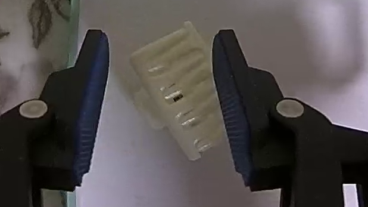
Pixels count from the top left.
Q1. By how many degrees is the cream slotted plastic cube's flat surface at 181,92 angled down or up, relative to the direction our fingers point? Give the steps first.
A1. Normal (right, down, forward): x=0.24, y=-0.04, z=-0.97
Fingers: x=-0.08, y=-0.64, z=0.77
Result: 42 deg up

